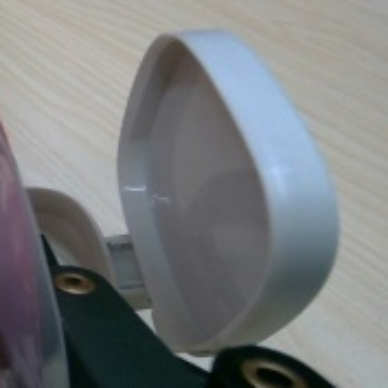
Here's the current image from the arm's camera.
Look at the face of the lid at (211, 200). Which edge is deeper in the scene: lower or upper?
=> lower
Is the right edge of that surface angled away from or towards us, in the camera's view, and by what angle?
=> 65° towards
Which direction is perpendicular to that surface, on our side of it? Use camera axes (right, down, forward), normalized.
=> x=-0.92, y=0.08, z=-0.39
